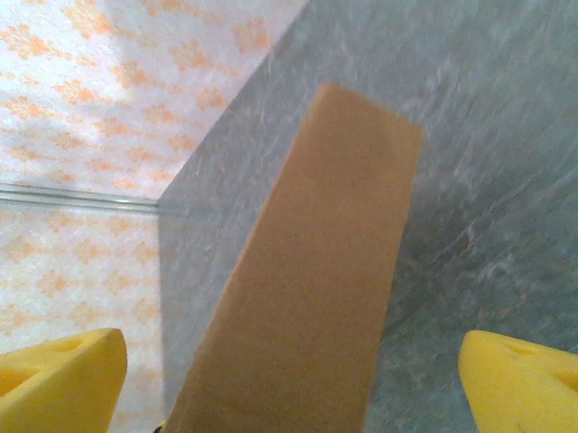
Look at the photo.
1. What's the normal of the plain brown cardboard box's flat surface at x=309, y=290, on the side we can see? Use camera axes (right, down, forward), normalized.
(0.29, -0.38, -0.88)
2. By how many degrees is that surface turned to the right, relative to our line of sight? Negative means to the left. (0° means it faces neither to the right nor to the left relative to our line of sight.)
20
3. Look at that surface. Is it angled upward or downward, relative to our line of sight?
upward
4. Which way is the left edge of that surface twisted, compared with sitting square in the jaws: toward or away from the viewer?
toward the viewer
